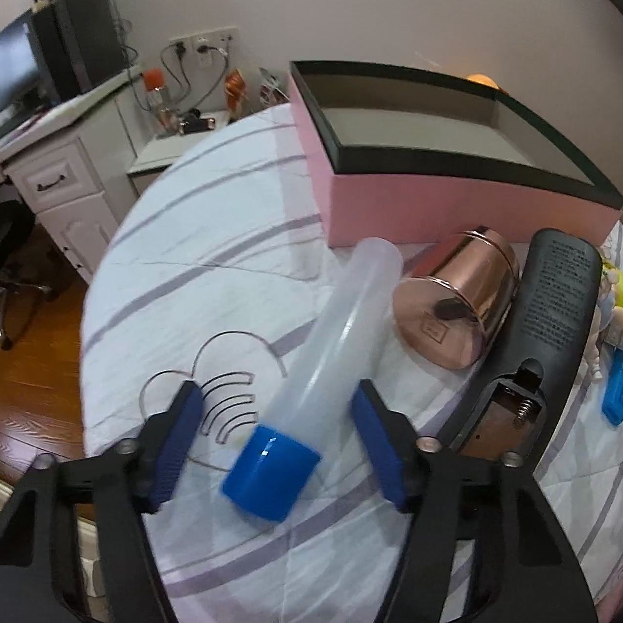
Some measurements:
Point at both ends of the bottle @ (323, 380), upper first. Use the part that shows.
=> (387, 241) and (248, 512)
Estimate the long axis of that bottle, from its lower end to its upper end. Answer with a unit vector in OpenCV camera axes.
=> x=0.43, y=-0.74, z=0.51
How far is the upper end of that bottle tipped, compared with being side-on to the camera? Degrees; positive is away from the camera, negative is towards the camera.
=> 27
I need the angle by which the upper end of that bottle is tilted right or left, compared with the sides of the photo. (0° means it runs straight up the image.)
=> 27° right.
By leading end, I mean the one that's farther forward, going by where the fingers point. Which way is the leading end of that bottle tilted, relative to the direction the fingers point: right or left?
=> Right.
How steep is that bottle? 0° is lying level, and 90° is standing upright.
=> 2°.
